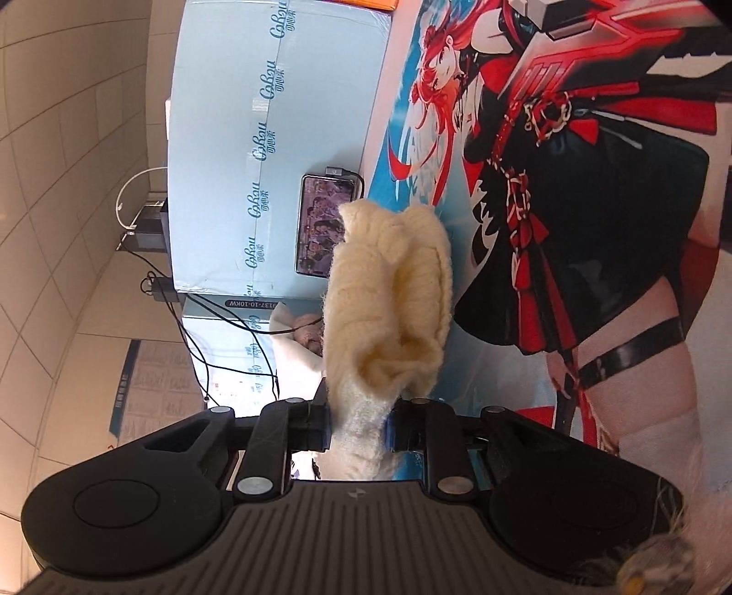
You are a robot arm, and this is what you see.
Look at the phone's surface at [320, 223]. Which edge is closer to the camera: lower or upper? Upper
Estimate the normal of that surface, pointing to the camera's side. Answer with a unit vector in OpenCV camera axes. (-0.01, 0.56, -0.83)
